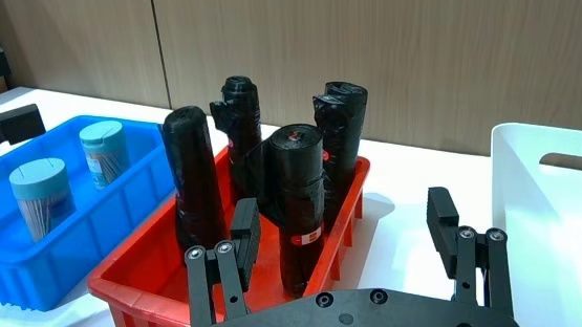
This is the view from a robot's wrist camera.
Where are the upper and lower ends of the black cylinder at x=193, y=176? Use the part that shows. x=181, y=107 and x=206, y=249
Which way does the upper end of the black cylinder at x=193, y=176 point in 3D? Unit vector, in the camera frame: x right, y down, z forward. x=-0.08, y=-0.86, z=-0.50
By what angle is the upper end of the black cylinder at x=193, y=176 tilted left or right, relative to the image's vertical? left by 10°
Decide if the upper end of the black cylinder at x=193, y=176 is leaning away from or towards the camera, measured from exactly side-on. towards
